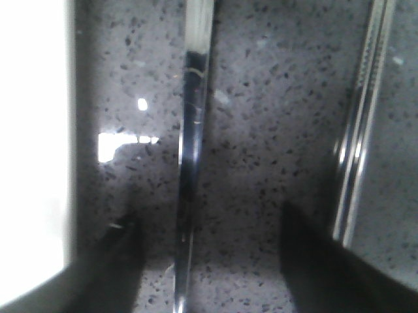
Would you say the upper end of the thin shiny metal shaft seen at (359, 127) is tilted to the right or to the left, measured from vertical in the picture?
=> to the right
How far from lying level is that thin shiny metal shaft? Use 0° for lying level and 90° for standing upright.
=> 0°
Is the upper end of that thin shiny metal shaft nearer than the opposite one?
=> yes
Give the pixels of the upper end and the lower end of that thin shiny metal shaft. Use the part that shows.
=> (382, 0) and (338, 244)
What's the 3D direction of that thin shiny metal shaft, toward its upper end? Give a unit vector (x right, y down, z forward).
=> [0.07, -0.96, -0.26]
